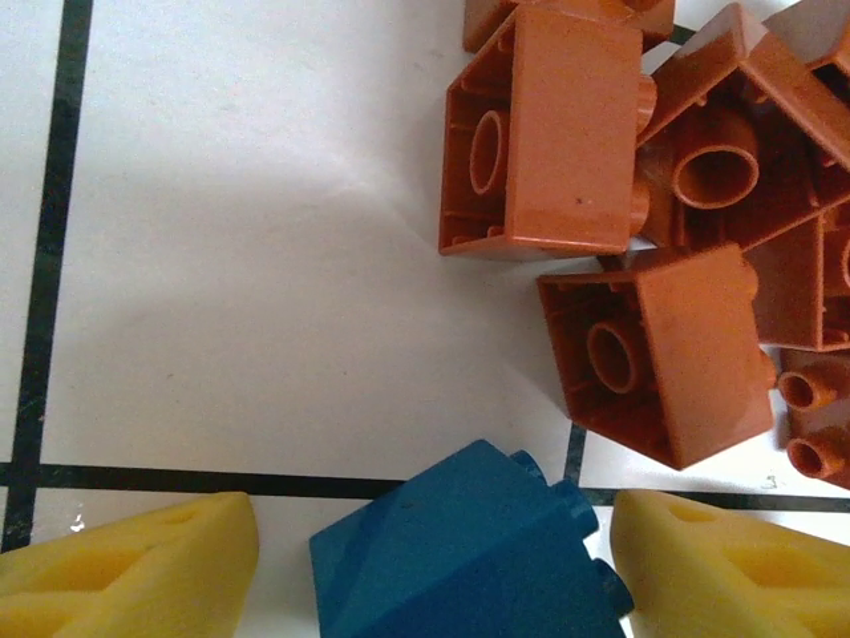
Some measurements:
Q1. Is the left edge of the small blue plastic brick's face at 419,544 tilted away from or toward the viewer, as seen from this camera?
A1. away

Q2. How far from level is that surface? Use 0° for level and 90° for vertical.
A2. 80 degrees

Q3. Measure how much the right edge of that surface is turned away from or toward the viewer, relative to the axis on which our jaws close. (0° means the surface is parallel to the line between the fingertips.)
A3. toward by 20 degrees

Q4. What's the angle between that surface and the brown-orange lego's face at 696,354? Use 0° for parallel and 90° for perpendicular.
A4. 79 degrees

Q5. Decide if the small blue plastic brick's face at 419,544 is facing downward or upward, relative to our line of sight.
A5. up

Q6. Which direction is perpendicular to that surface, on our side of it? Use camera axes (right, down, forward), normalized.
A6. x=-0.35, y=-0.88, z=-0.33

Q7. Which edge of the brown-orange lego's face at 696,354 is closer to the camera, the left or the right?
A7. left

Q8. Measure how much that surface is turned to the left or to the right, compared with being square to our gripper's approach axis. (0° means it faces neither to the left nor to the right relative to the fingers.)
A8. right by 16 degrees

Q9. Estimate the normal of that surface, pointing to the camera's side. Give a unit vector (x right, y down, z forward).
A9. x=0.25, y=0.05, z=-0.97

